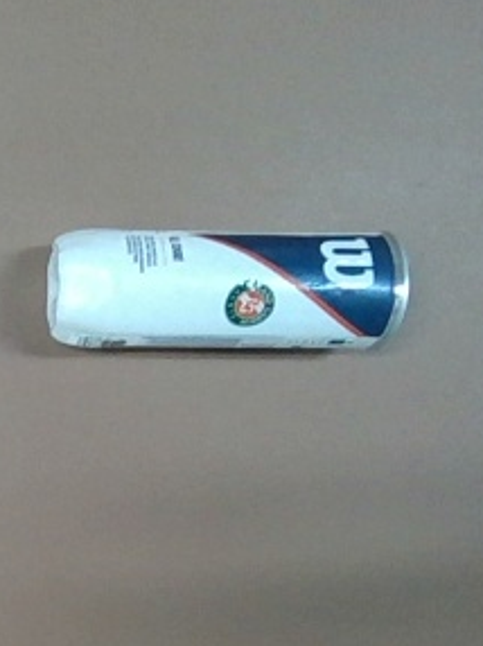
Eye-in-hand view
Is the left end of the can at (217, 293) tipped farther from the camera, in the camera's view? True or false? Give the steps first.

Ends: left (48, 292); right (408, 294)
Axis, right to left (right, down, forward): x=-0.95, y=-0.03, z=-0.31
Result: false

